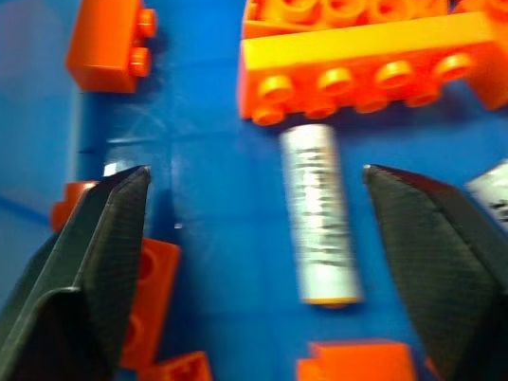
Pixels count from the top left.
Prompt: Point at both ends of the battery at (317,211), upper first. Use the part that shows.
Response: (304,124) and (331,306)

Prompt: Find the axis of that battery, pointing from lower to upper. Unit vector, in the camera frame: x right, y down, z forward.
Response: x=-0.09, y=-0.97, z=0.21

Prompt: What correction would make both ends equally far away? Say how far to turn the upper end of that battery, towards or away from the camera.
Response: turn it 8° towards the camera

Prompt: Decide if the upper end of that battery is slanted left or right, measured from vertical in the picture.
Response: left

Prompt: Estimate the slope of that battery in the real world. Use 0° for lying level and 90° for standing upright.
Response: 2°

